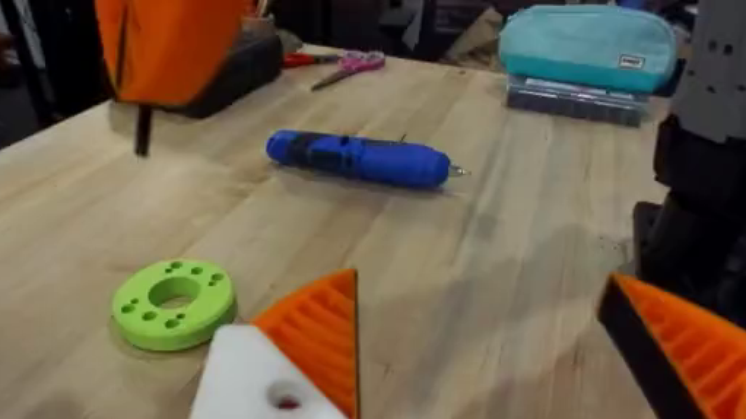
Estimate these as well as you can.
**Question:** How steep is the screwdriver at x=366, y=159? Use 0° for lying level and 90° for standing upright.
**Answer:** 1°

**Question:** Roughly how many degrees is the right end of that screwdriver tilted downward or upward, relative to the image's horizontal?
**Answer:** Downward by 9°

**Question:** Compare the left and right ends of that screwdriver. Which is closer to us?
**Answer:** The right end

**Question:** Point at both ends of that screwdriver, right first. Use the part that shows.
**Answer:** x=465, y=175 and x=266, y=143

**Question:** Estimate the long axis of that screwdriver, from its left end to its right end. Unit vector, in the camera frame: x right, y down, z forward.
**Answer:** (0.95, 0.18, -0.25)

